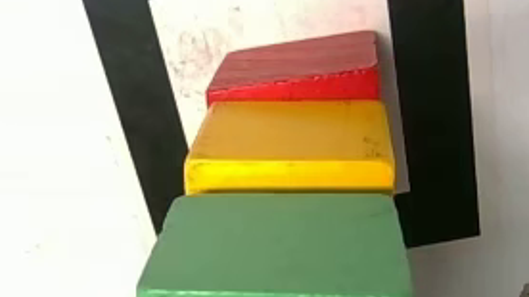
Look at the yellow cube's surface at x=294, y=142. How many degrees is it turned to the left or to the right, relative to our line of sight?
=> Left by 1°.
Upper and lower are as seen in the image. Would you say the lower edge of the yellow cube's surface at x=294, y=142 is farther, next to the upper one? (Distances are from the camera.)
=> No.
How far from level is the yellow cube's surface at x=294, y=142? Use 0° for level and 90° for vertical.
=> 89°.
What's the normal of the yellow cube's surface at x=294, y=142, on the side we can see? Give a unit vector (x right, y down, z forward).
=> x=-0.02, y=-0.94, z=-0.33
